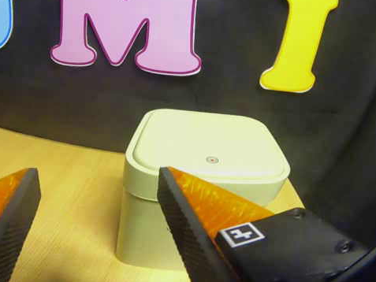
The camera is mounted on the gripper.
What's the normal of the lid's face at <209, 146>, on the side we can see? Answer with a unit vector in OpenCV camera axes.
[0.16, -0.86, -0.48]
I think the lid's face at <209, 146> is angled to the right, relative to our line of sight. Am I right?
Yes
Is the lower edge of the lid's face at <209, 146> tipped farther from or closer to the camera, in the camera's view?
Closer
